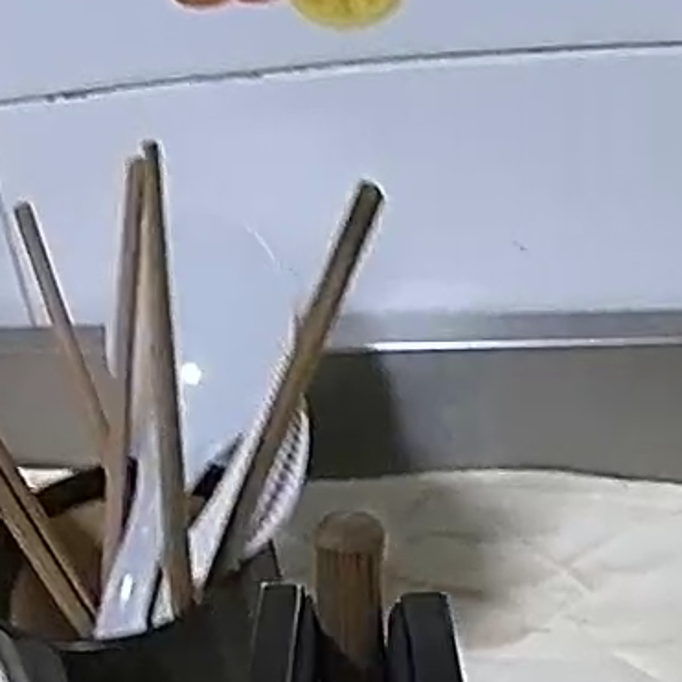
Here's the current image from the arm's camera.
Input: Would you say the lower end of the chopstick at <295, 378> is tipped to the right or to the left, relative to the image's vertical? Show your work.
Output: Ends: lower <218, 574>; upper <372, 182>
Result: Left
